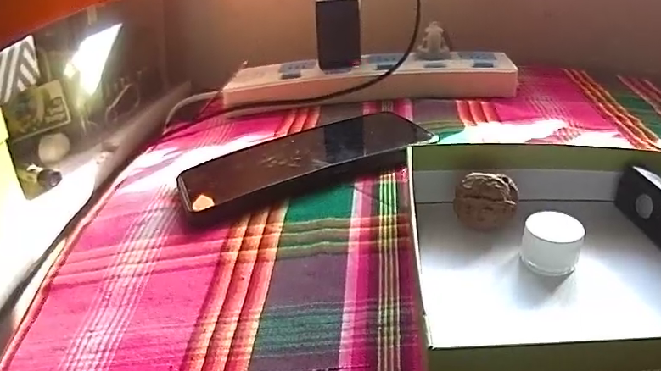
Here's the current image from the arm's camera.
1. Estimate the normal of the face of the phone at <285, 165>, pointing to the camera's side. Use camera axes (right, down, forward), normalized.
x=-0.12, y=-0.89, z=-0.44
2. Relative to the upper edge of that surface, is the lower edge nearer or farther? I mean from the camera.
nearer
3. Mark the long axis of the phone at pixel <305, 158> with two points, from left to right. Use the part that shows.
<182, 204> and <432, 123>
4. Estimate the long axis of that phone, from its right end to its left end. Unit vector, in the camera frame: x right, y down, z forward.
x=-0.90, y=0.29, z=-0.33
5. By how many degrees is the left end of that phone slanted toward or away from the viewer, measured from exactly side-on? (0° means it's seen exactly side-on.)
toward by 18 degrees
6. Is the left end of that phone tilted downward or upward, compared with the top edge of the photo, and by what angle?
down by 18 degrees
